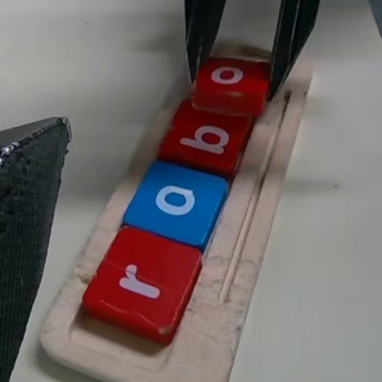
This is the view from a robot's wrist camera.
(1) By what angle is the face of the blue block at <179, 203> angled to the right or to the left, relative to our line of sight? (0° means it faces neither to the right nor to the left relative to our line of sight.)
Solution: To the left by 2°.
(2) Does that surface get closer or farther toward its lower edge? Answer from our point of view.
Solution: Closer.
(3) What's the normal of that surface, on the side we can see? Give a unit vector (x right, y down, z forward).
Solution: (-0.01, -0.60, -0.80)
